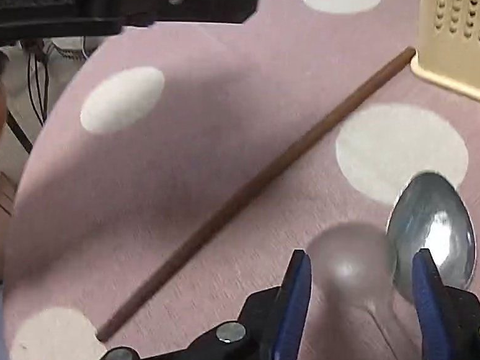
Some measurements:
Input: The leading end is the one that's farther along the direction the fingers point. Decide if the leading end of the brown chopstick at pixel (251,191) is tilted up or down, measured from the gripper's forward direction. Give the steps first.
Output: Ends: right (414,50); left (98,339)
Axis, left to right (right, down, forward): (0.72, -0.63, 0.29)
Fingers: (0.30, -0.30, 0.91)
Result: Up
